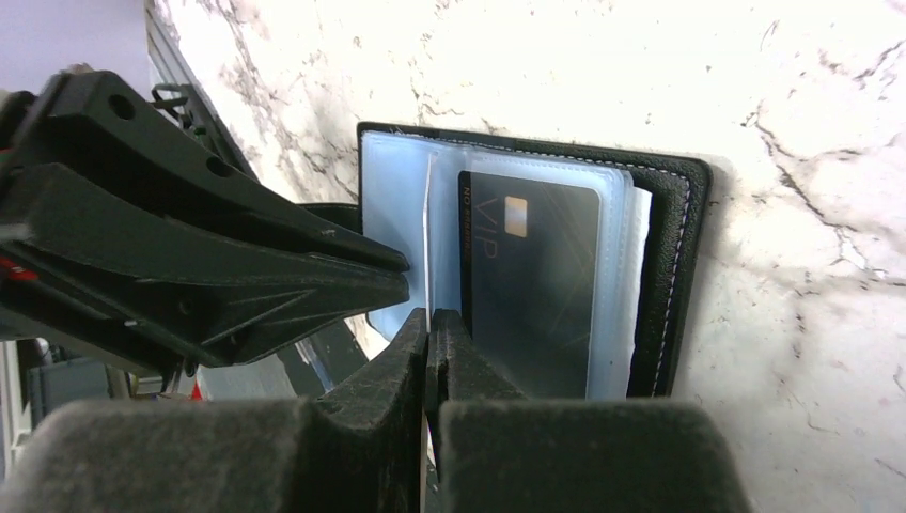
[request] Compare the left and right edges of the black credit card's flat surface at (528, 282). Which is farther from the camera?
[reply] Left.
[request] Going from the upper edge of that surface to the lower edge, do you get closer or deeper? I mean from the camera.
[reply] Deeper.
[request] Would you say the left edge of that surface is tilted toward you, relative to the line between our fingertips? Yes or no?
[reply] No.
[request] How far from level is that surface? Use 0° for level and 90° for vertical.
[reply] 1 degree.
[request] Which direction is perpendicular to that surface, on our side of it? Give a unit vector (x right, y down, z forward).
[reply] [-0.78, 0.17, -0.59]
